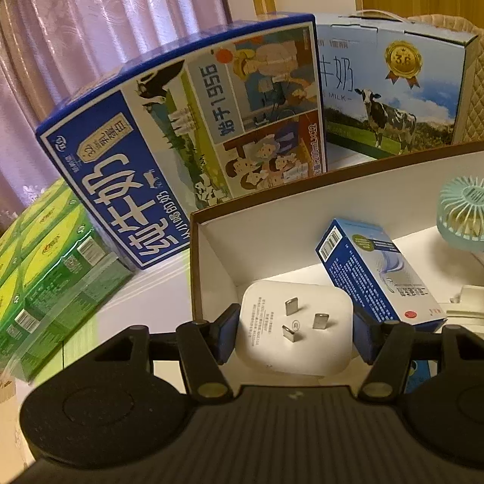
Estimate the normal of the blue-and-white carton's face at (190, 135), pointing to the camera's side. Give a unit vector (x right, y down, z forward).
x=0.32, y=0.68, z=-0.65
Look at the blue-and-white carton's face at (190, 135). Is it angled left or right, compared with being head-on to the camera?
Right
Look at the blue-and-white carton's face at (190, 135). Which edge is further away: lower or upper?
Lower
